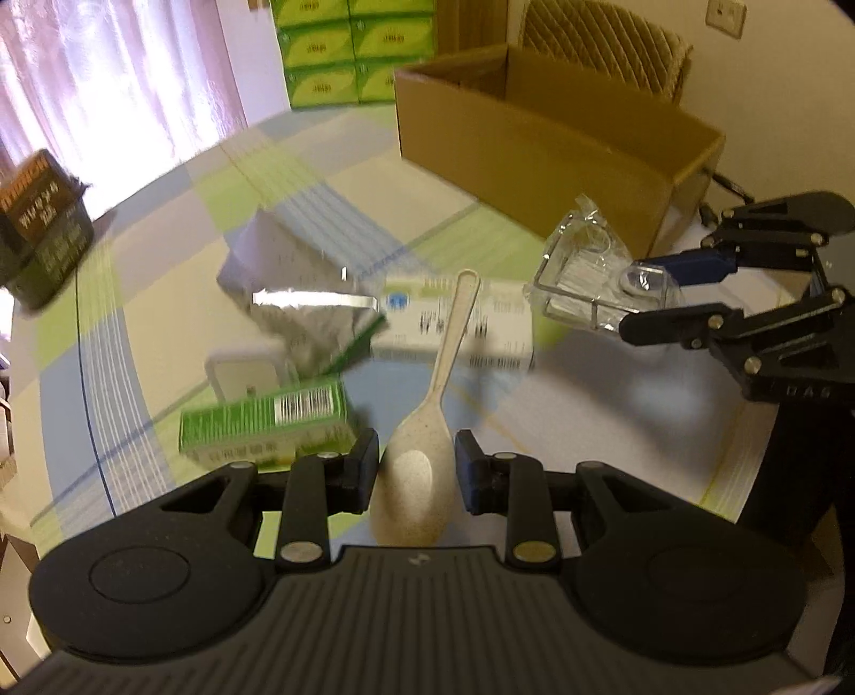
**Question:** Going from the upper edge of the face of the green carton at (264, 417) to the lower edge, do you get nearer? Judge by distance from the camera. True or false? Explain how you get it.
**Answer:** Normal (right, down, forward): x=-0.02, y=-0.55, z=-0.84
Result: True.

